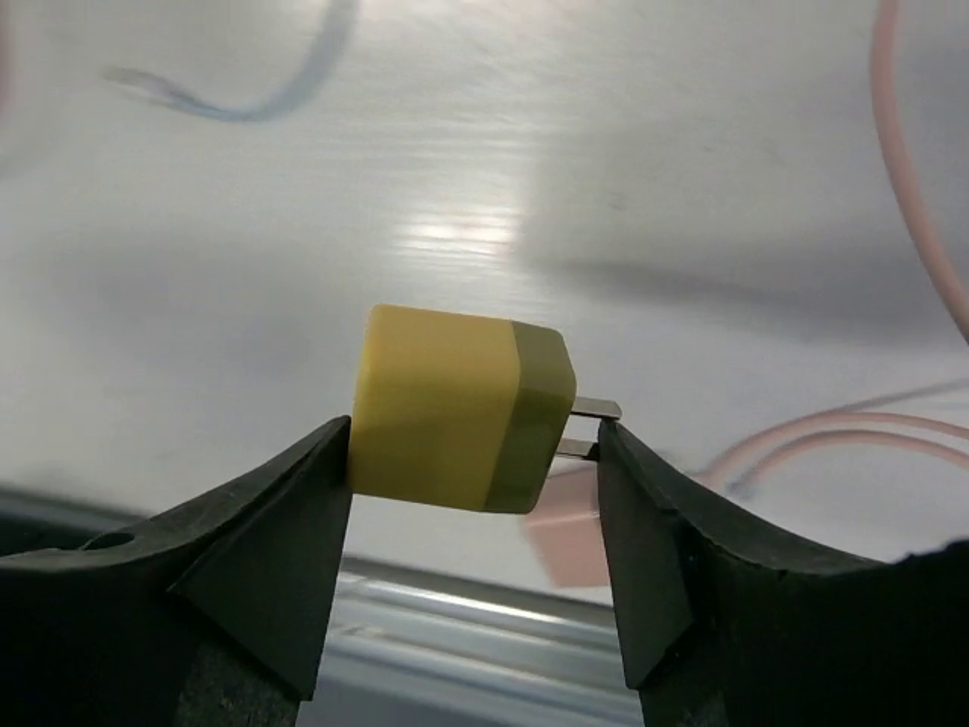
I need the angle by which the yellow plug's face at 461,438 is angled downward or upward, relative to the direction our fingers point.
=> up by 22 degrees
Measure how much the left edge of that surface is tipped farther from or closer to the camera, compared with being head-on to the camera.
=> farther by 2 degrees
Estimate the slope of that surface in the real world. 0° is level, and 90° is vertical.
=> 18 degrees
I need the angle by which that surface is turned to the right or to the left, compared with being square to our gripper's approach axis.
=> right by 2 degrees
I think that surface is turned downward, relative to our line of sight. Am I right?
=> yes
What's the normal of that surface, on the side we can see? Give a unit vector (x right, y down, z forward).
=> [0.01, 0.48, -0.88]
